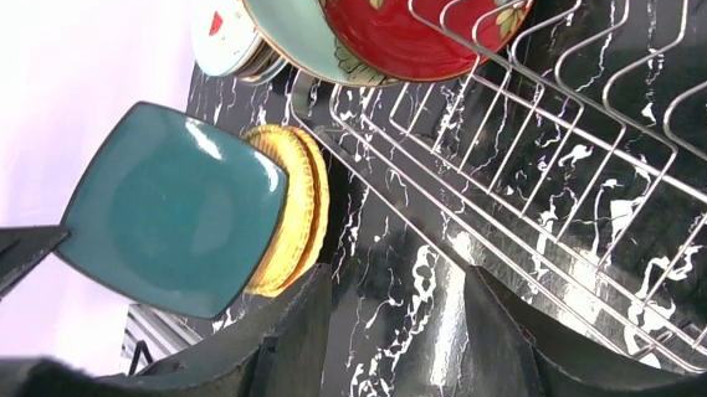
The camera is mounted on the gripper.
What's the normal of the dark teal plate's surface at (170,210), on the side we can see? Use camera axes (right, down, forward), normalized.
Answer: [0.16, -0.05, -0.99]
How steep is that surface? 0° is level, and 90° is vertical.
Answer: 58 degrees
